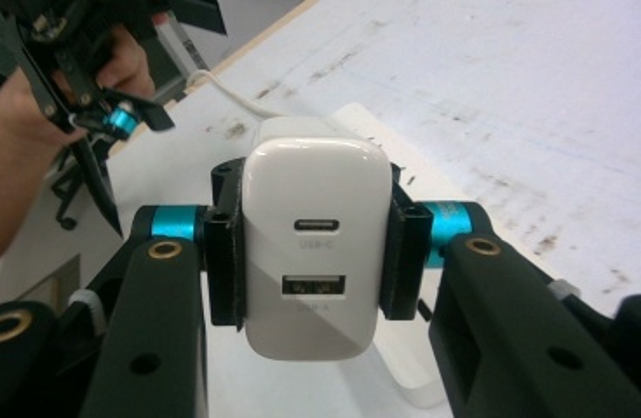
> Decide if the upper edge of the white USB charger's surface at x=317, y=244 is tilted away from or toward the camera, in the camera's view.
toward
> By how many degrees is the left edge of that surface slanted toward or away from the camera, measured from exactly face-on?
toward by 5°
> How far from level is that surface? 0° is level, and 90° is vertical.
62°
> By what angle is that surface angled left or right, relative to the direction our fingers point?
left by 2°
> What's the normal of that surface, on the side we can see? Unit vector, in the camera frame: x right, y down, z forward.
x=0.10, y=0.28, z=-0.95
